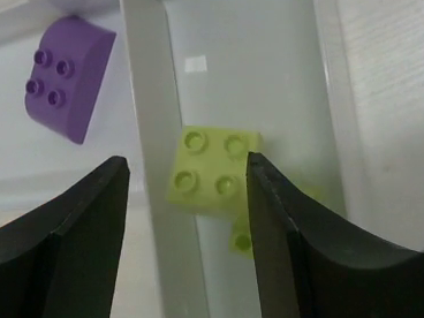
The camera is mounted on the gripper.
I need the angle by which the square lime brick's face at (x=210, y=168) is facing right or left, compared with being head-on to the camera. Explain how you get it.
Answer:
Normal (right, down, forward): x=-0.29, y=-0.09, z=-0.95
Result: left by 17°
